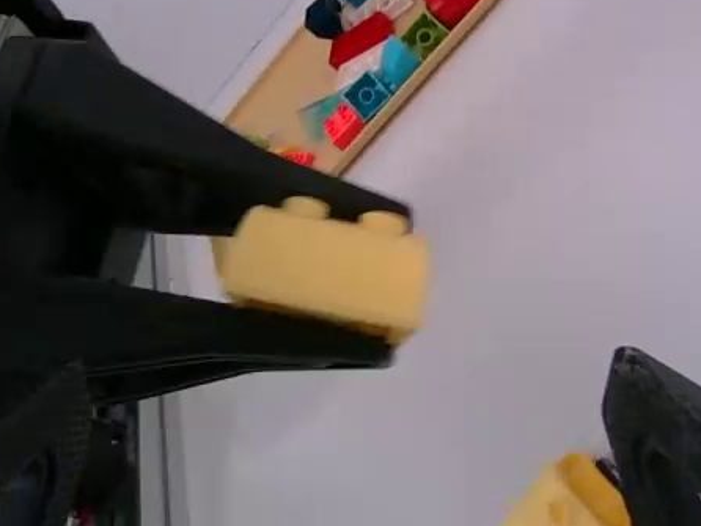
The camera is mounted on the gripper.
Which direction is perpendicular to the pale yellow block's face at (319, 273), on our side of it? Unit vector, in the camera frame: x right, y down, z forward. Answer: x=0.03, y=-0.21, z=-0.98
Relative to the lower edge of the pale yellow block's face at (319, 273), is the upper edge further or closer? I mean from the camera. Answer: Further.
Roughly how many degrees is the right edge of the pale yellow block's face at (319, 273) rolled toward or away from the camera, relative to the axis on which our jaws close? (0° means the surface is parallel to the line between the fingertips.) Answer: 1 degree away from the camera.
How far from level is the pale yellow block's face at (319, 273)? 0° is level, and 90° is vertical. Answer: 49 degrees.
